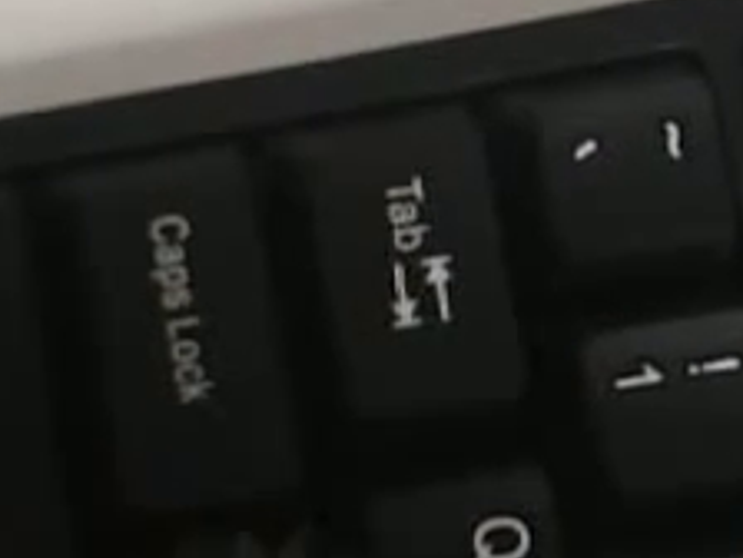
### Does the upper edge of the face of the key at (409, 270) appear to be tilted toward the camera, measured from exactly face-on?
No.

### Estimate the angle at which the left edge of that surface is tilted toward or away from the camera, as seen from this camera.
4° toward the camera.

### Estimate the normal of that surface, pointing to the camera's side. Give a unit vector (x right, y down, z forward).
[0.04, -0.16, -0.99]

